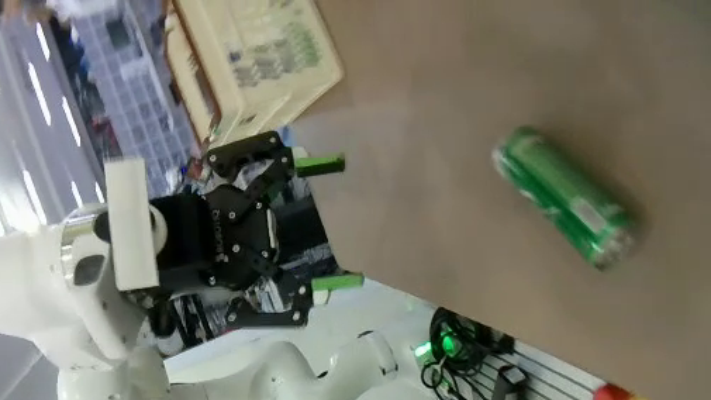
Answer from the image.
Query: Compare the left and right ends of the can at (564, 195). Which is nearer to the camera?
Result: the right end
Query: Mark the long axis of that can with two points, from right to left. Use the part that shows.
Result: (623, 255) and (502, 139)
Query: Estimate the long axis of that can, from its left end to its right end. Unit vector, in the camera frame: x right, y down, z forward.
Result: [0.46, 0.57, -0.68]
